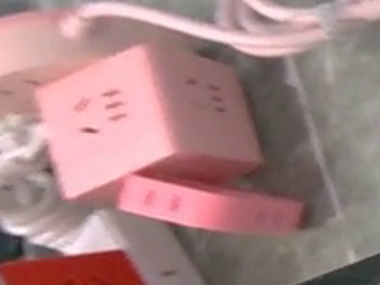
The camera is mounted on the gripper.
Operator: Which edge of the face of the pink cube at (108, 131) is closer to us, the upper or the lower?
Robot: Lower.
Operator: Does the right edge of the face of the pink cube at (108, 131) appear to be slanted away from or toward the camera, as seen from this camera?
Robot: Toward.
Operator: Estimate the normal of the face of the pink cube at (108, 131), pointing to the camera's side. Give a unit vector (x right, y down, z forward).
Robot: x=-0.65, y=-0.14, z=-0.75
